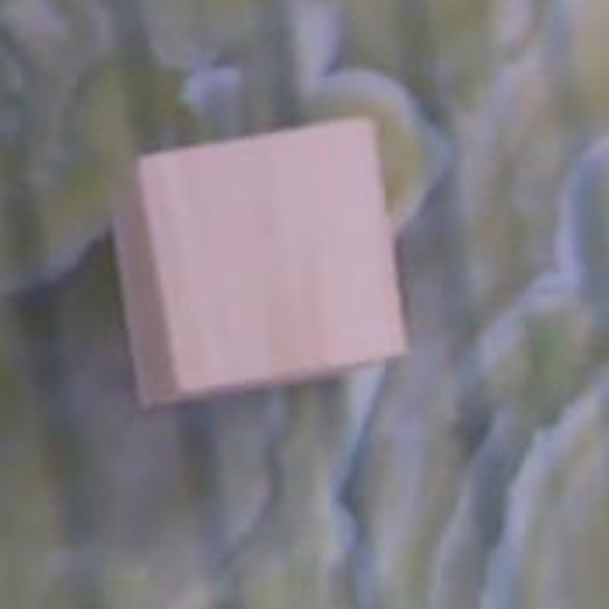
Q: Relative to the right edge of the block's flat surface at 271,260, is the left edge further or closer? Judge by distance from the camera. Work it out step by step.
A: Normal (right, down, forward): [0.23, -0.11, -0.97]
Result: closer
